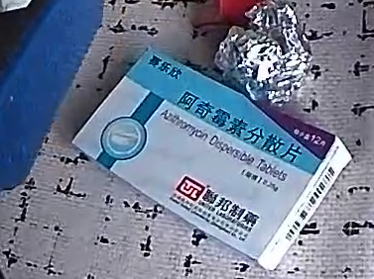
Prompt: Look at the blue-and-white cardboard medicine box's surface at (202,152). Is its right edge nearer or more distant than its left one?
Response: Nearer.

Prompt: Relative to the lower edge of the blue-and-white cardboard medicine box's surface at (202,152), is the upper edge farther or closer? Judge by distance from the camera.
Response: Farther.

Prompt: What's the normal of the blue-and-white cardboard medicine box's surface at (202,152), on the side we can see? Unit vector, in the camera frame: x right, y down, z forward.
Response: x=-0.29, y=-0.38, z=-0.88

